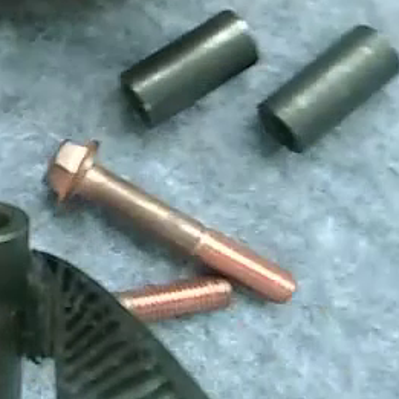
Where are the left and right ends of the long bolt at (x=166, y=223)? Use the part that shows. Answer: (x=52, y=159) and (x=293, y=293)
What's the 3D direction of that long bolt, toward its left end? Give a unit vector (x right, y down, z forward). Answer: x=-0.84, y=-0.47, z=-0.27
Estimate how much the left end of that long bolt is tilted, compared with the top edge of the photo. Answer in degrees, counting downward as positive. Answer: -29
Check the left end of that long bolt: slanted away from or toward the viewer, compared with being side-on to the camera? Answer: toward
